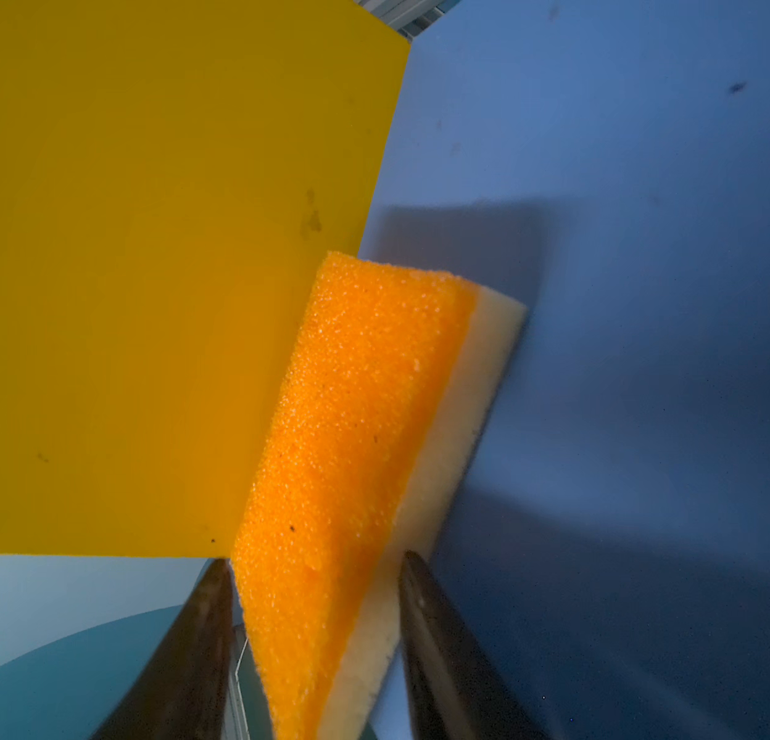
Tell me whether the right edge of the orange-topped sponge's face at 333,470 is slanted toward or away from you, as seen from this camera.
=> Toward me.
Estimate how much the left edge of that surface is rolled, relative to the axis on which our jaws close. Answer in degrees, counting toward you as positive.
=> -62
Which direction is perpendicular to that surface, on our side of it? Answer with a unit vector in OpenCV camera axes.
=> (-0.79, -0.23, -0.56)
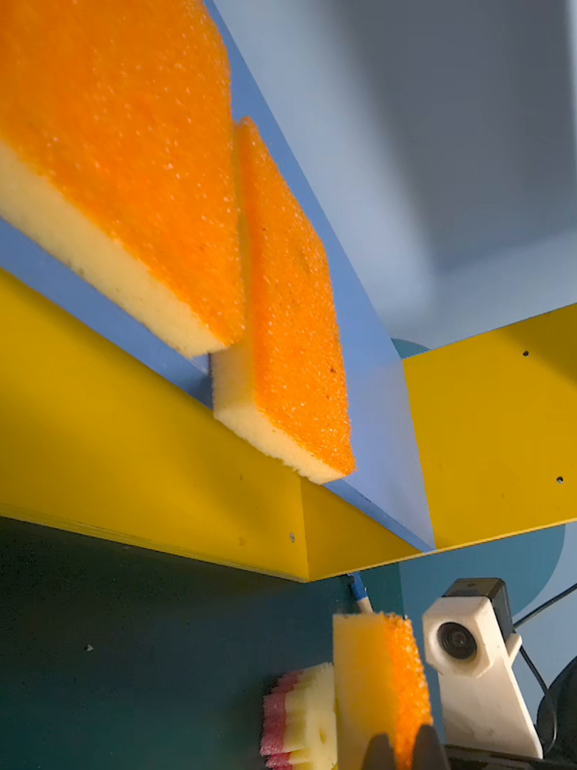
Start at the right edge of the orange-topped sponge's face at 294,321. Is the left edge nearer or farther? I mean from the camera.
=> Nearer.
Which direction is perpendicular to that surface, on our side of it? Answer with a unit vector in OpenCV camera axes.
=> (0.87, -0.29, -0.39)
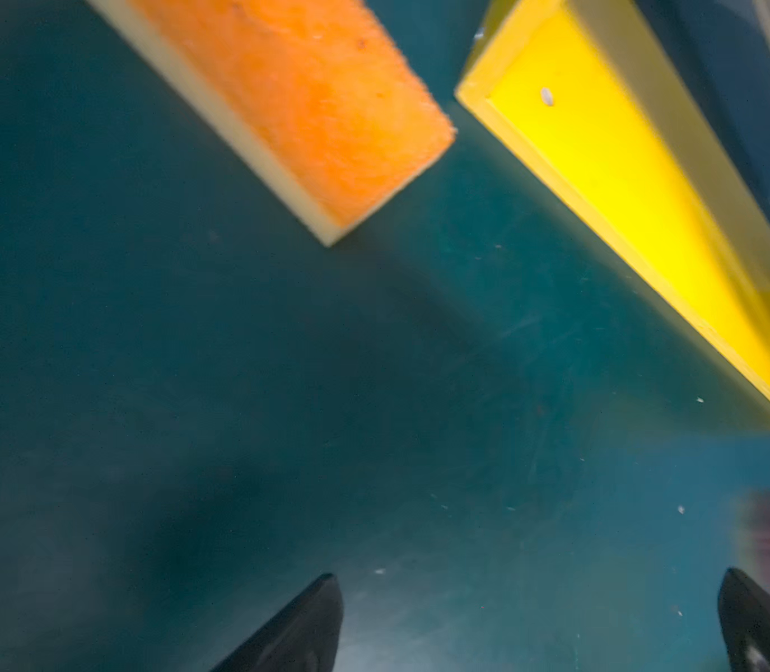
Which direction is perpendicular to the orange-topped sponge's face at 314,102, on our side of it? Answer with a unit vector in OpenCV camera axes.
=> (0.32, -0.17, -0.93)
